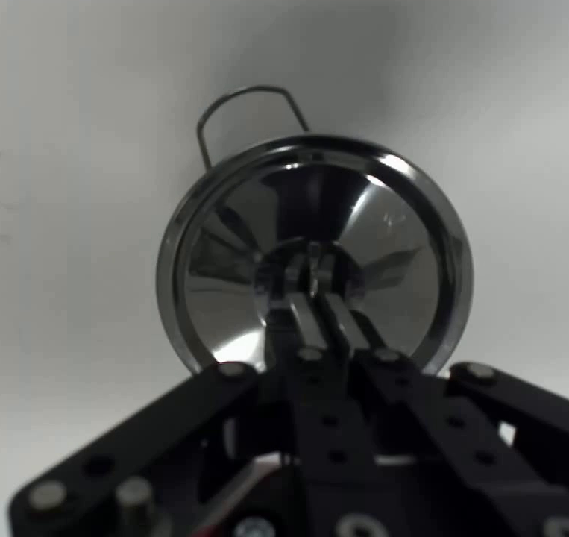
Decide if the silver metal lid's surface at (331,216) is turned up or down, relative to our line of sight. Down
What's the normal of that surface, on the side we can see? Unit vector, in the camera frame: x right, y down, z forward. x=0.00, y=0.24, z=-0.97
